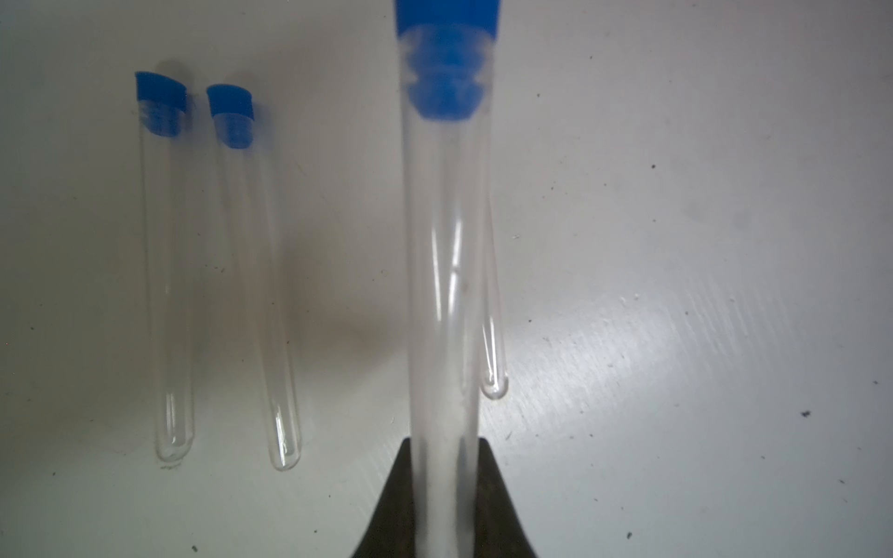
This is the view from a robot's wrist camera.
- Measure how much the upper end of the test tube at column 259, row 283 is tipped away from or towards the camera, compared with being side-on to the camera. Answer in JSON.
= {"direction": "towards", "degrees": 3}
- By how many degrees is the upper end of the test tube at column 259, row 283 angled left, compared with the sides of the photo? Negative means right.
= 9
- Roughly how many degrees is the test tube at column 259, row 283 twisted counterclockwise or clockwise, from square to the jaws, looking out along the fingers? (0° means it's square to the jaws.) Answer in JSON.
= {"direction": "counterclockwise", "degrees": 7}
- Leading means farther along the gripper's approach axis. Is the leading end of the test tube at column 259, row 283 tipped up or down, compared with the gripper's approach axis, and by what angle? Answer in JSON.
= {"direction": "up", "degrees": 69}
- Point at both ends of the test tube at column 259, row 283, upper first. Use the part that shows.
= column 226, row 84 and column 290, row 468
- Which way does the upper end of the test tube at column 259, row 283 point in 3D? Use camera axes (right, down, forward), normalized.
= [-0.11, -0.99, -0.11]
